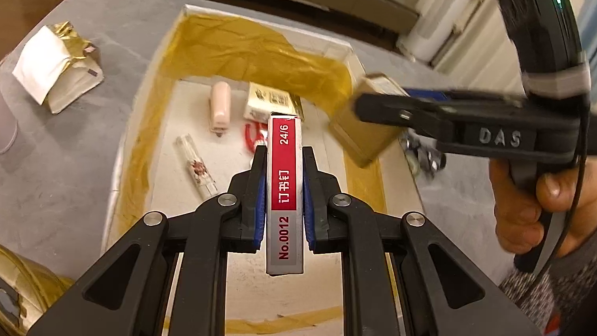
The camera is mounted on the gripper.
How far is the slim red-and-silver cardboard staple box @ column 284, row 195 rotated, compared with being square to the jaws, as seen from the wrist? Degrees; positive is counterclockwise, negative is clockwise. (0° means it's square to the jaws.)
1
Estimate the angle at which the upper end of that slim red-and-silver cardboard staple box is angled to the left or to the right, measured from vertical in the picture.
1 degree left
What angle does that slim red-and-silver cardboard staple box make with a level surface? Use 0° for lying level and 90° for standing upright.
19 degrees
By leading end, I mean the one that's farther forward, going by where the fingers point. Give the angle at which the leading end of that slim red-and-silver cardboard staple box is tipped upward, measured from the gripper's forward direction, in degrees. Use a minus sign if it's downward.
49
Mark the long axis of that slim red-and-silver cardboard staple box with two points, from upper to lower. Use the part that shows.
column 283, row 115 and column 286, row 275
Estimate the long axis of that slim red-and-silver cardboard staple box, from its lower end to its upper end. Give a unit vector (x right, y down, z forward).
x=-0.03, y=-0.99, z=0.13
